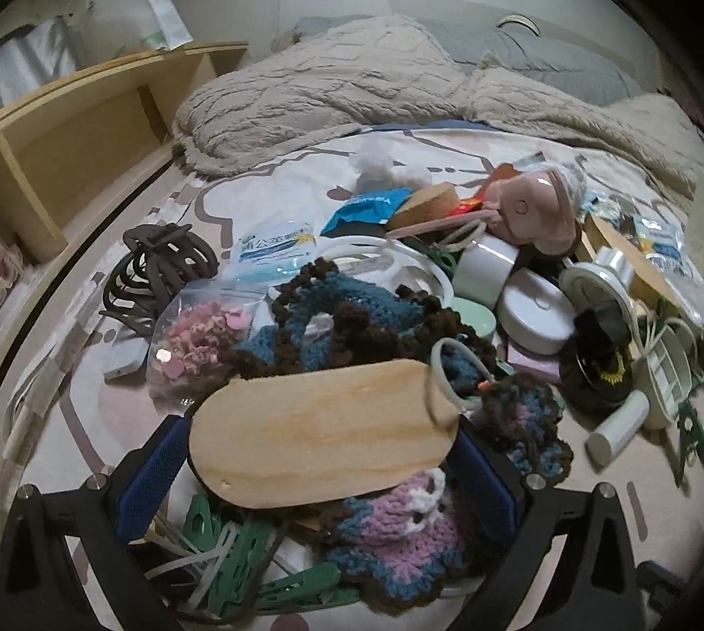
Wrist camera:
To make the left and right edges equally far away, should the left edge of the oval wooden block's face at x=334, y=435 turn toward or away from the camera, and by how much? turn it away from the camera by 1°
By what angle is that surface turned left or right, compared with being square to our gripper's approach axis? left by 5°
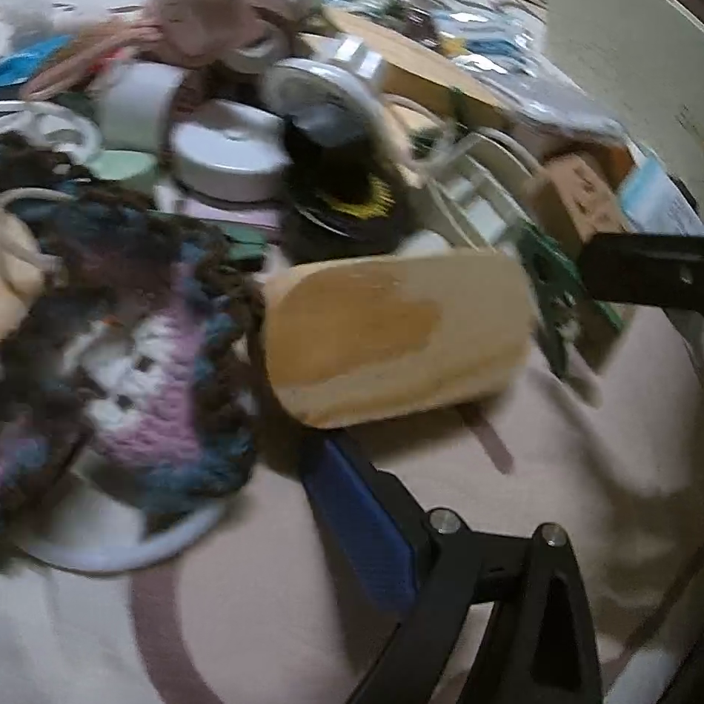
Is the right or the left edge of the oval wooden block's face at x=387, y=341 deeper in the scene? the right edge
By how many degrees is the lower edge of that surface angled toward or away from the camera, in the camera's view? away from the camera by 9°
